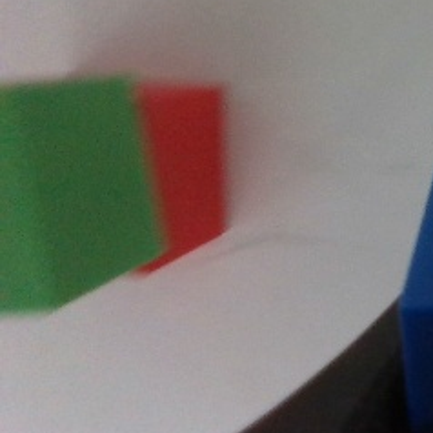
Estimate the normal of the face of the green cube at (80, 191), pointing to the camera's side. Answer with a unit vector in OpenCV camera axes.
(0.90, -0.16, -0.40)
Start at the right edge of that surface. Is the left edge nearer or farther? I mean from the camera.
Nearer.
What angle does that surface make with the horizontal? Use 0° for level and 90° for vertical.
89°.
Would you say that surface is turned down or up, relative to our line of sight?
Up.
